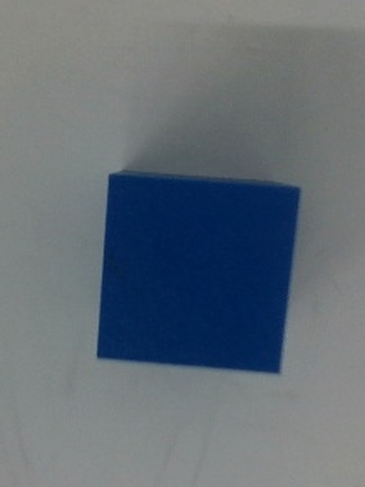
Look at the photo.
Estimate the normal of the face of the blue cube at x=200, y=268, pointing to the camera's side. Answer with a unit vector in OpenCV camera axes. (0.03, 0.04, -1.00)
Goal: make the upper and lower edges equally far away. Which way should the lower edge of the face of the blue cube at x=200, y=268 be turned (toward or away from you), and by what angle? Turn it 4 deg toward me
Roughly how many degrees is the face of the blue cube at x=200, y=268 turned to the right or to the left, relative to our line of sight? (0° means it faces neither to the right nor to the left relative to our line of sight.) 3 deg right
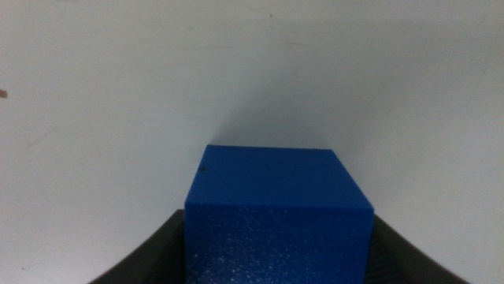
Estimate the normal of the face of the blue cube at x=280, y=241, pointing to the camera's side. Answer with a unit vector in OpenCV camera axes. (0.05, 0.25, -0.97)
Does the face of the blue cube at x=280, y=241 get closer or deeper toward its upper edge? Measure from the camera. Closer
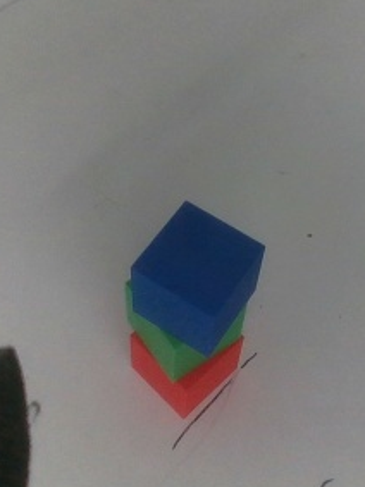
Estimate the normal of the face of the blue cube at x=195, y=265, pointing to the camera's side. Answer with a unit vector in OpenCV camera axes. (-0.02, -0.45, -0.89)
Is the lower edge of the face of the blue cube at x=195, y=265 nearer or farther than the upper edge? Nearer
